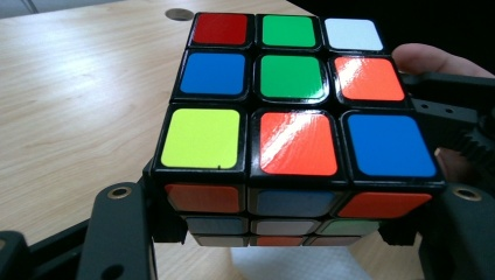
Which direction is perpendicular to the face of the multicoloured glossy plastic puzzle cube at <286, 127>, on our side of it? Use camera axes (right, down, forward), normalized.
x=0.03, y=-0.50, z=-0.86
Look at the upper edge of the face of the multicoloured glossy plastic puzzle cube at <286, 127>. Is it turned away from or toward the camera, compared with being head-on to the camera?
away
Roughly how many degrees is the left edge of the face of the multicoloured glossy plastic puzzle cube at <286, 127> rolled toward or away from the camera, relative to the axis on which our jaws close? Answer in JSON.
{"direction": "toward", "degrees": 1}
